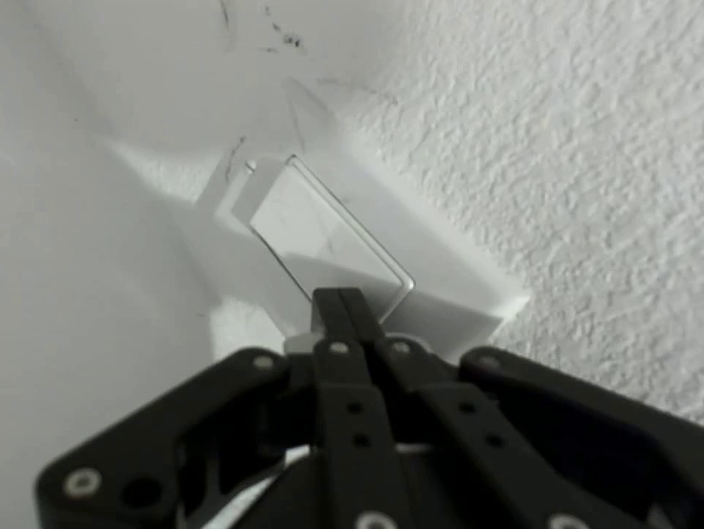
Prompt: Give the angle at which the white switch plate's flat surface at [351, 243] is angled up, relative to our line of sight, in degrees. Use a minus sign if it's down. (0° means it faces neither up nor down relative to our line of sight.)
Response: 3

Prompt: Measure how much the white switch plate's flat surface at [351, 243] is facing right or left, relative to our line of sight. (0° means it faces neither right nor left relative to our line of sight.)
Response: left by 34°

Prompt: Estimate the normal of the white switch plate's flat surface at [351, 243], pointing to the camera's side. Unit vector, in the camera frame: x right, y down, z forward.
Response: (-0.55, -0.01, -0.83)

